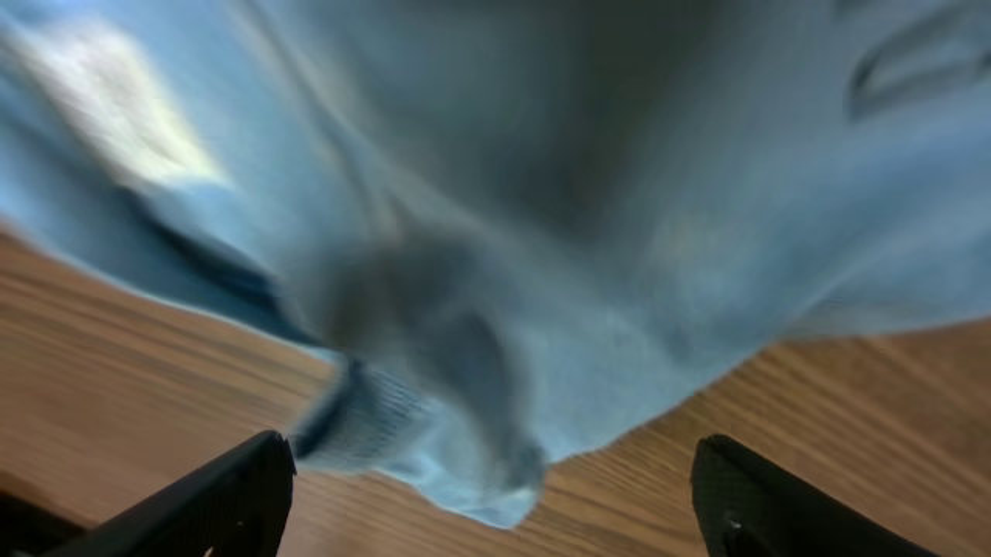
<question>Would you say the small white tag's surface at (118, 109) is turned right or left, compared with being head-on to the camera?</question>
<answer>left</answer>
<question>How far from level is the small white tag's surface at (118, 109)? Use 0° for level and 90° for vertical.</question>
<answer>2°</answer>
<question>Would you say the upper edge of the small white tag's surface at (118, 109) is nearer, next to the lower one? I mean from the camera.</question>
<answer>yep</answer>
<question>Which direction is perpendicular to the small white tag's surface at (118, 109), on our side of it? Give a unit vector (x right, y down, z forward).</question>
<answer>x=-0.18, y=0.53, z=-0.83</answer>
